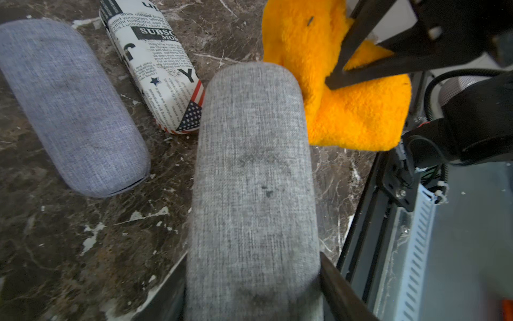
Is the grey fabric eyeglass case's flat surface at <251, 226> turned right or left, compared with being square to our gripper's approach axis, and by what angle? right by 4 degrees
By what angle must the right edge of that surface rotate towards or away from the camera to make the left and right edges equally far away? turn it towards the camera by 2 degrees
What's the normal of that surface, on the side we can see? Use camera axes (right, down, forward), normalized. (0.06, -0.30, -0.95)
